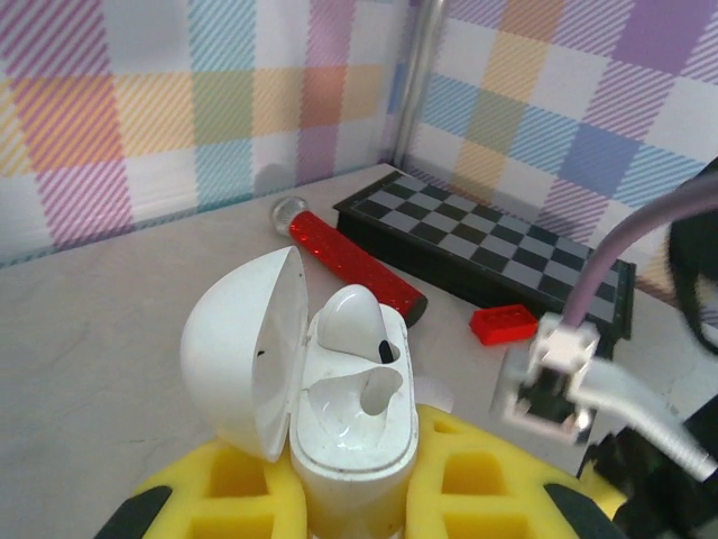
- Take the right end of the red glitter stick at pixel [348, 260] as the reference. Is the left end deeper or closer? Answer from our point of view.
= deeper
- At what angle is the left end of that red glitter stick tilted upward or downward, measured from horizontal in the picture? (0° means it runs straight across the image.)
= 36° up
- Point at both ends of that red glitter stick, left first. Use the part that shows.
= [273, 205] and [422, 313]
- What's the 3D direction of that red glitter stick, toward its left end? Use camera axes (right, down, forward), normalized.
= (-0.70, -0.51, 0.50)
